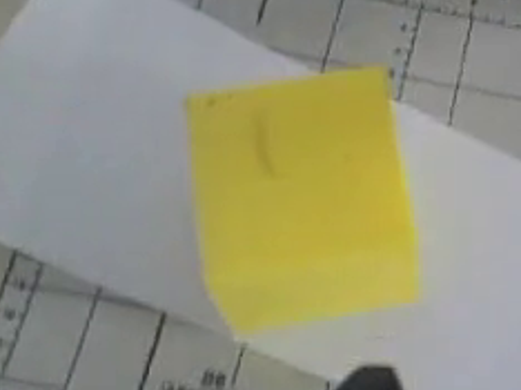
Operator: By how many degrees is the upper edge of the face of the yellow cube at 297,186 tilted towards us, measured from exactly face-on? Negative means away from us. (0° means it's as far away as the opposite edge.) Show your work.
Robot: Normal (right, down, forward): [-0.15, -0.37, -0.92]
Result: -22
